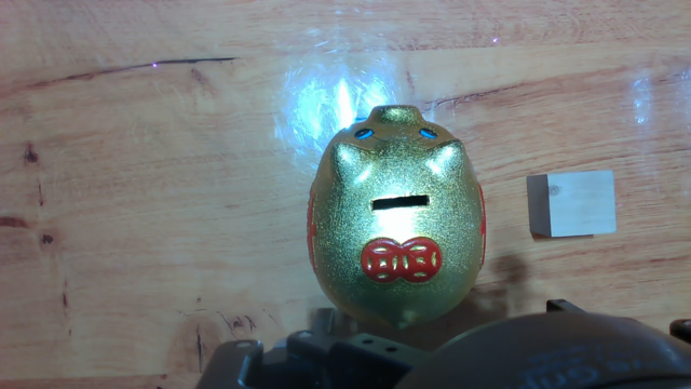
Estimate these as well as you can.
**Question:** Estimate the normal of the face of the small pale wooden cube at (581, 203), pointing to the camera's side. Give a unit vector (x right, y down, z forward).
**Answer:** [-0.02, 0.00, -1.00]

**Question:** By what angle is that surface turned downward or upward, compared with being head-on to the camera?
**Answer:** 1 degree down

